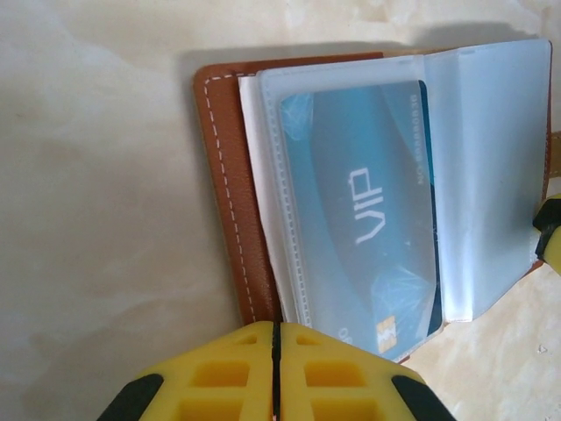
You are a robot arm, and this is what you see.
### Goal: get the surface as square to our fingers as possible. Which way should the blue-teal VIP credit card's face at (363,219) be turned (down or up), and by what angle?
Turn it 18° down

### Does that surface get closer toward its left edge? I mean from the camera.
Yes

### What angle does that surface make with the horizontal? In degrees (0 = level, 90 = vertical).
1°

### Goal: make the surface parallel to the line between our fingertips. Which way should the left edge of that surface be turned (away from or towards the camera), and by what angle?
Turn it 30° away from the camera

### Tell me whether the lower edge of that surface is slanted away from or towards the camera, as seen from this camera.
Away from the camera

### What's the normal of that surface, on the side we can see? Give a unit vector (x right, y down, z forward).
x=0.51, y=0.11, z=-0.85

